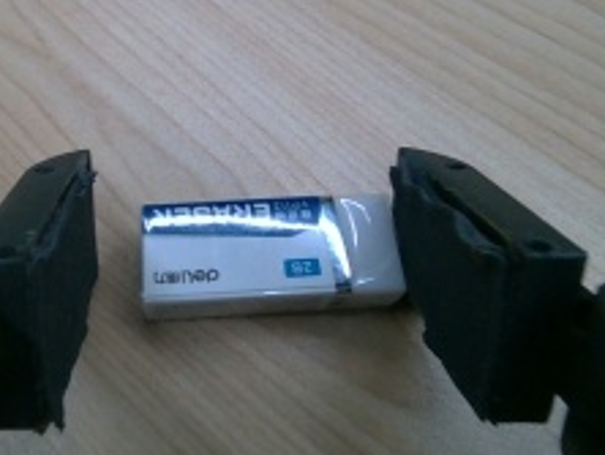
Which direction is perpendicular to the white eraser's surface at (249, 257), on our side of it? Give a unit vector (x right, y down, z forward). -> (0.17, -0.35, -0.92)
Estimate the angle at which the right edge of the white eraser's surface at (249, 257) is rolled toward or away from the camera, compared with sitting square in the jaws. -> 0°
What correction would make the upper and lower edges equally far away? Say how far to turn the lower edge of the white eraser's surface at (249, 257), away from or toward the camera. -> turn it away from the camera by 18°
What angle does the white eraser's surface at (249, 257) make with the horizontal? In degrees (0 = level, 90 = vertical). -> 3°
